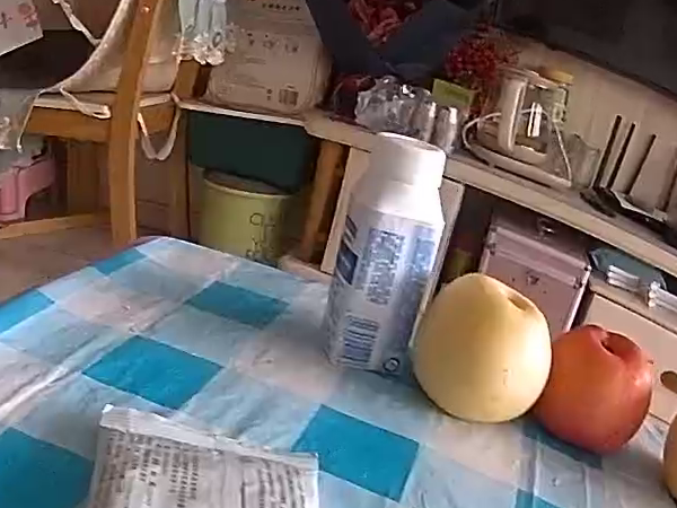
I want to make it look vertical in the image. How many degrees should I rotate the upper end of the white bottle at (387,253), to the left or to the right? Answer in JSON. {"turn": "left", "degrees": 12}
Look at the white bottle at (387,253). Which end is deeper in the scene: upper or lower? lower
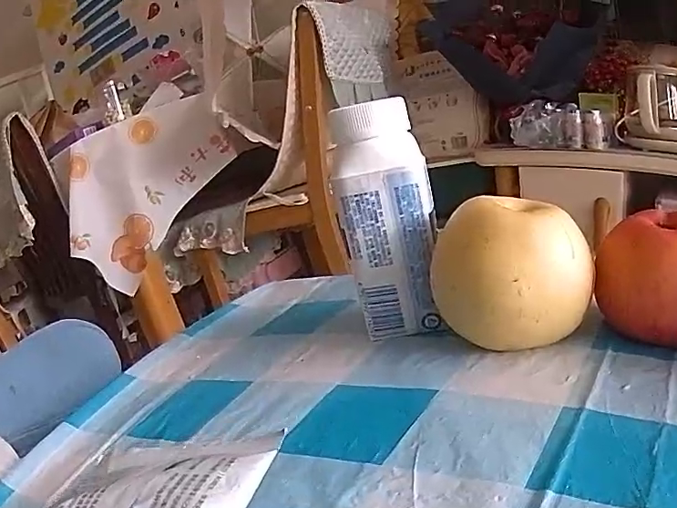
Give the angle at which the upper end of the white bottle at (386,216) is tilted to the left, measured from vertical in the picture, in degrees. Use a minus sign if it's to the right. 7
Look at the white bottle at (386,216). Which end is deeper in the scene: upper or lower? lower
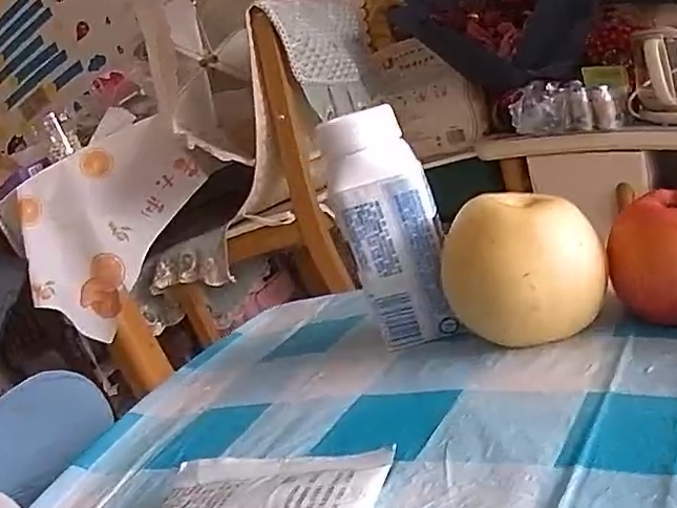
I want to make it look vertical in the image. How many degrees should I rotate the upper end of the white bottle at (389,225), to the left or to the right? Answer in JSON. {"turn": "right", "degrees": 17}
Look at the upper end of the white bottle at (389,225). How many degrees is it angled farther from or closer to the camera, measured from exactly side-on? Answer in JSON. {"direction": "closer", "degrees": 7}
